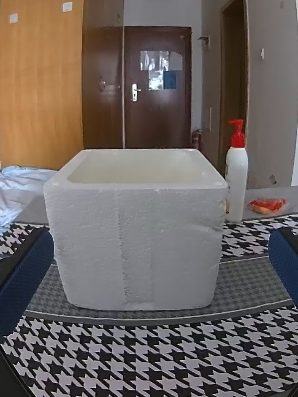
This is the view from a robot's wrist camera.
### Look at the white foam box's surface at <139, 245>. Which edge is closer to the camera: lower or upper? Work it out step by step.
Normal (right, down, forward): (-0.04, 0.38, -0.92)
Result: upper

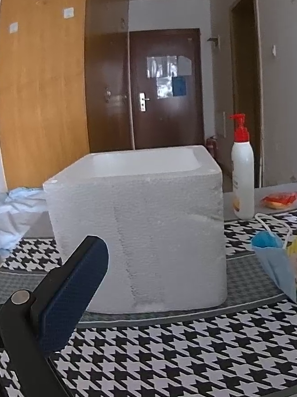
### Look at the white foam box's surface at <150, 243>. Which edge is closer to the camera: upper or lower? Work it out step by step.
Normal (right, down, forward): (-0.07, 0.33, -0.94)
Result: upper

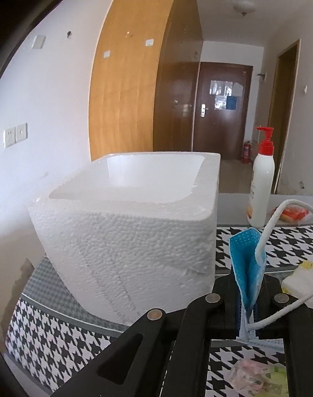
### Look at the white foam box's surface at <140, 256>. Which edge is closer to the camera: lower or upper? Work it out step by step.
Normal (right, down, forward): (-0.30, 0.43, -0.85)
Result: upper

